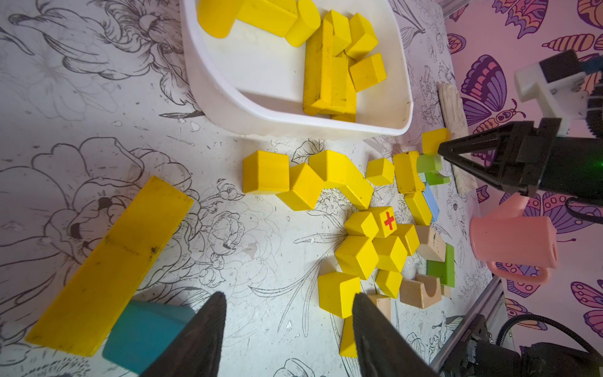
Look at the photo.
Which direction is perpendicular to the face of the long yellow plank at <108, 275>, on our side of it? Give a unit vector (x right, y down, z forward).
[0.57, -0.14, -0.81]
